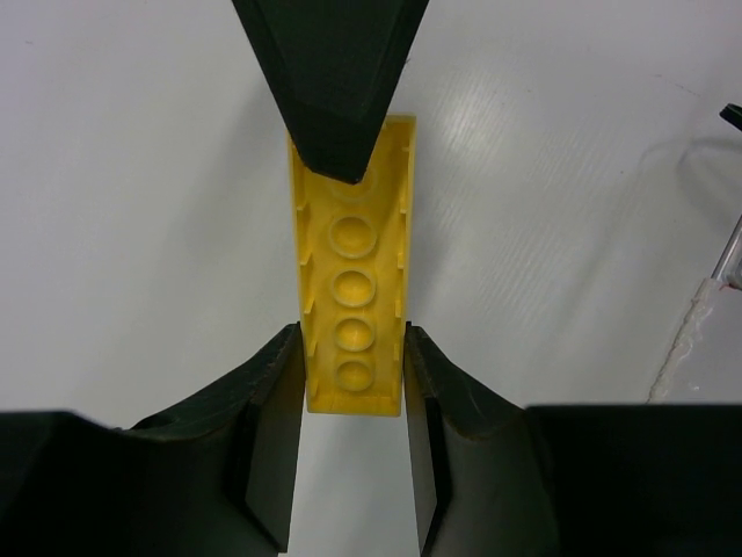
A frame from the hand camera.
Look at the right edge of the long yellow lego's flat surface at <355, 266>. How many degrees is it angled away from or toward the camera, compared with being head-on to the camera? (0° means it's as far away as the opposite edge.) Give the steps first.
Normal (right, down, forward): [-0.06, 0.40, -0.91]
Result: toward by 6°

